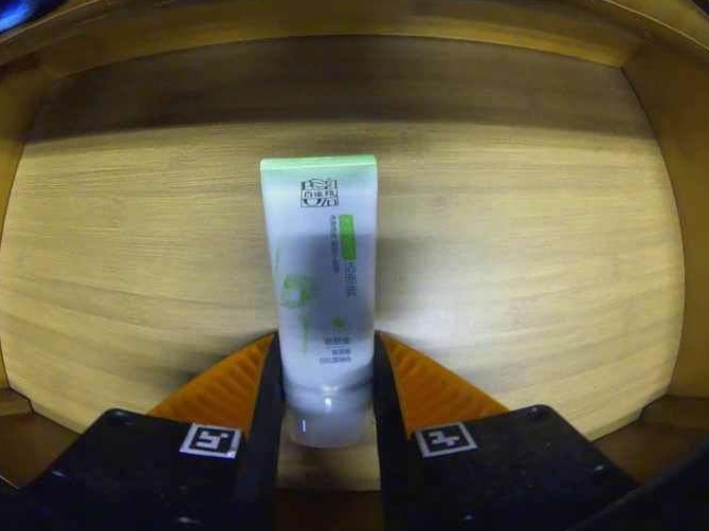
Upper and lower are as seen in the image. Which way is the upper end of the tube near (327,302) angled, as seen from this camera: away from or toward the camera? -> toward
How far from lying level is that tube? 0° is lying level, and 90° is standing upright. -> 16°
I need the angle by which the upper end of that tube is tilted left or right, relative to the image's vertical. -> 2° right
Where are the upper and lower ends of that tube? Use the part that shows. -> (331,155) and (323,447)
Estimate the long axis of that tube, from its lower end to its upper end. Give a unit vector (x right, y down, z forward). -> (0.03, -0.97, -0.24)
